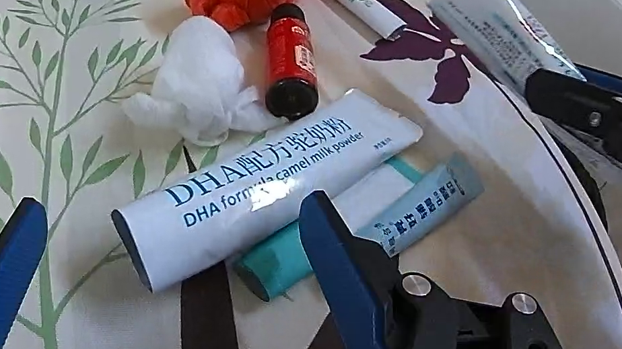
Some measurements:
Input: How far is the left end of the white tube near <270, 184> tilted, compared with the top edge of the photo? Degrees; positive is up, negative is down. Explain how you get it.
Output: Ends: left <131, 260>; right <402, 97>
Result: -31
